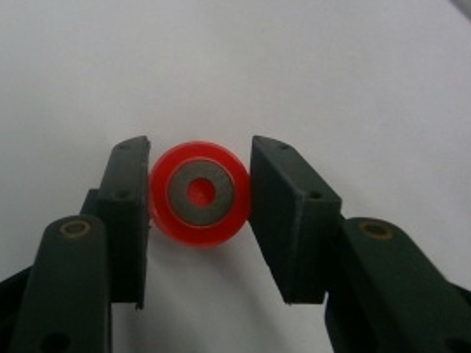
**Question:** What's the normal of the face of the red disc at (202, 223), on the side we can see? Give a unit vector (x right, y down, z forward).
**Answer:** [0.17, -0.02, -0.99]

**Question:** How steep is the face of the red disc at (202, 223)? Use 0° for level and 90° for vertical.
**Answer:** 11°

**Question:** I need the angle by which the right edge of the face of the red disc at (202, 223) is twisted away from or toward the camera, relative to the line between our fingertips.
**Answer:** toward the camera by 1°

